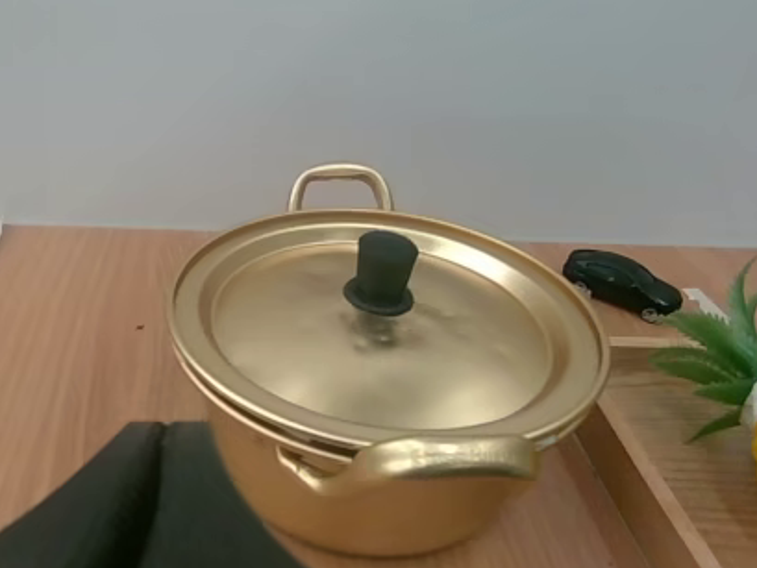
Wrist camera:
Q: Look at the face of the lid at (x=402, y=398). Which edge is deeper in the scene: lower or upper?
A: upper
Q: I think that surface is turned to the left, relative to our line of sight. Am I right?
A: no
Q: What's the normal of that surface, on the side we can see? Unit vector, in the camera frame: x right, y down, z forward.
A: x=0.13, y=-0.87, z=-0.48
